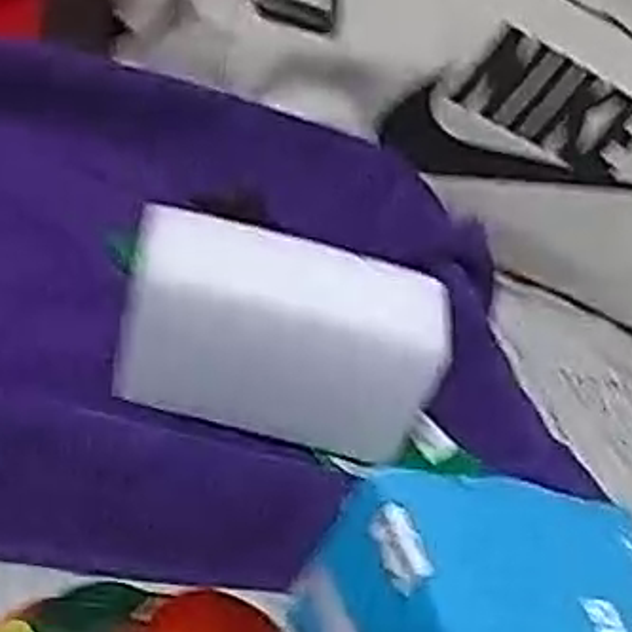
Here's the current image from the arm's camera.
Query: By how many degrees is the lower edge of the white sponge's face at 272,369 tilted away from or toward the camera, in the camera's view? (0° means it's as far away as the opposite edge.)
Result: 40° away from the camera
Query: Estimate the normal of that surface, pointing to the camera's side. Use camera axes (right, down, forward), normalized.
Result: (-0.02, 0.61, -0.79)
